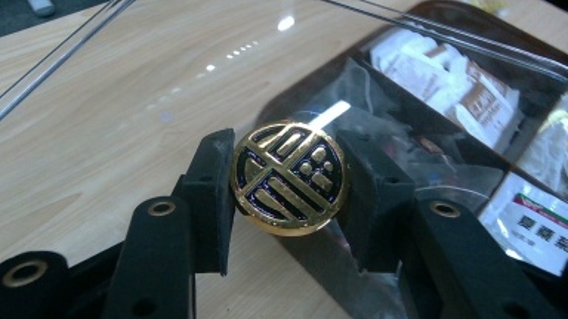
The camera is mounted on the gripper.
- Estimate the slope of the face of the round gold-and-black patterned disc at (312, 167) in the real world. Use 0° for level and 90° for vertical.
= 13 degrees
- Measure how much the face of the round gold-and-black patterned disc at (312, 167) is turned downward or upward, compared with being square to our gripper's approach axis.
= upward by 39 degrees
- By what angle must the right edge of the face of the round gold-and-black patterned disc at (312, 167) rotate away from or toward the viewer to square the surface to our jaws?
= turn it away from the viewer by 1 degree
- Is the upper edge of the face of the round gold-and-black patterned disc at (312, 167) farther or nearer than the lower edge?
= farther
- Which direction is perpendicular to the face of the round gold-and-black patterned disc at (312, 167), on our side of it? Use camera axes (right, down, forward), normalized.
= (0.06, -0.33, -0.94)
